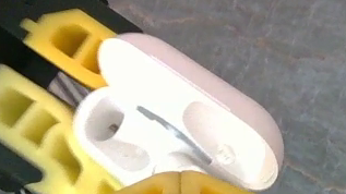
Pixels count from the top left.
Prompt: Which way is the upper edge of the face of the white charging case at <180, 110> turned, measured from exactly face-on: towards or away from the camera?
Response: Towards the camera.

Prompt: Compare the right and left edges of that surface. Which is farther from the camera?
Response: The left edge.

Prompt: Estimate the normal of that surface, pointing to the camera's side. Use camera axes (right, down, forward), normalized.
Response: x=-0.60, y=0.42, z=-0.68

